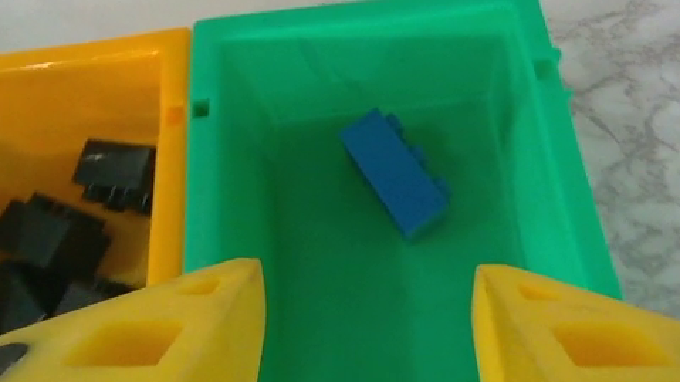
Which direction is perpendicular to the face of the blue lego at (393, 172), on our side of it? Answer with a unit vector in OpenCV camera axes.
(-0.13, -0.21, -0.97)
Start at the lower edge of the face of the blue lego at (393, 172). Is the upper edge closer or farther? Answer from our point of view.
Farther
